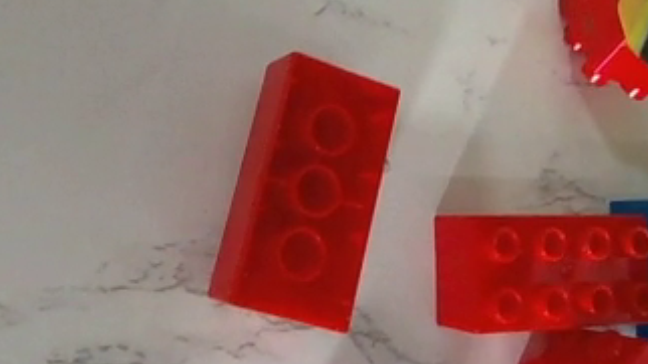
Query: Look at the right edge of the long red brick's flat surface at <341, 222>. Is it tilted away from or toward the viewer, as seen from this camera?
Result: away from the viewer
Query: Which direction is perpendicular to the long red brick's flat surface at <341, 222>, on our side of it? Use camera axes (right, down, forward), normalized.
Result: (0.41, -0.08, -0.91)
